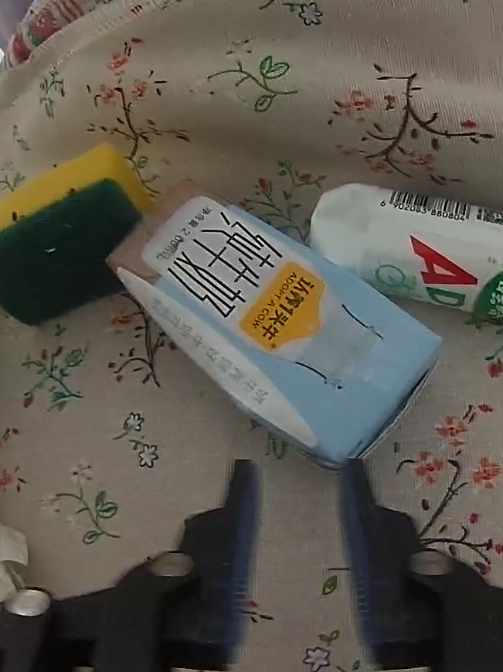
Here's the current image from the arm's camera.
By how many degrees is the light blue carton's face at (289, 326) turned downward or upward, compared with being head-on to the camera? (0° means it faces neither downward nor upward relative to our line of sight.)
up by 20 degrees

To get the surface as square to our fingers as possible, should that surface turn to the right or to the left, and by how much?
turn it right by 4 degrees

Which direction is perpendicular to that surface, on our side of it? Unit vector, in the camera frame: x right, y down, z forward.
(-0.16, -0.33, -0.93)

